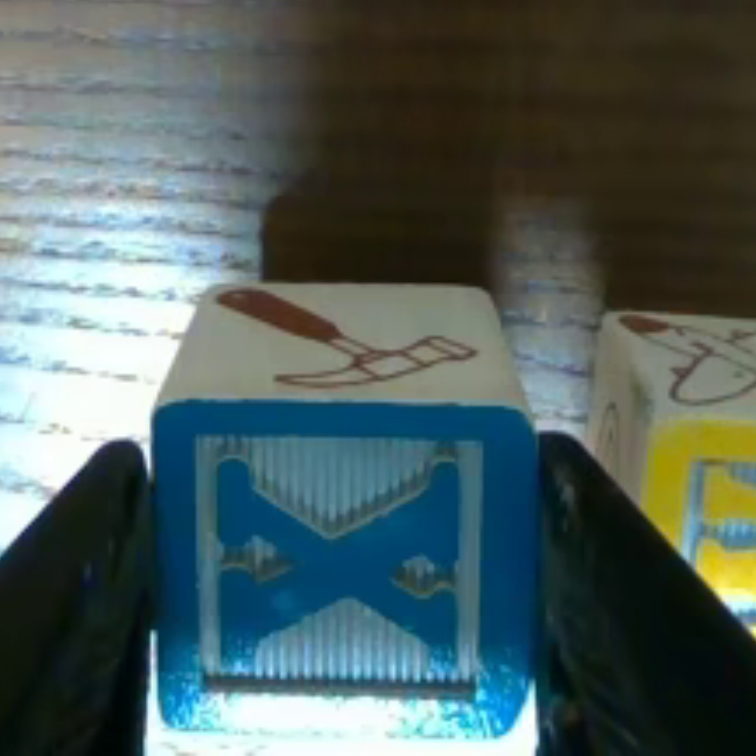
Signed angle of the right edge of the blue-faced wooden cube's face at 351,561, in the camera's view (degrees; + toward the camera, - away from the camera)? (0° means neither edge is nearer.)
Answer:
-1
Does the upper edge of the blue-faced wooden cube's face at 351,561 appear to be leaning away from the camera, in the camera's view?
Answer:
No.
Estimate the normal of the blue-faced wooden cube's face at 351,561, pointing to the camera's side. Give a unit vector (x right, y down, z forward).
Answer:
[0.04, 0.18, -0.98]
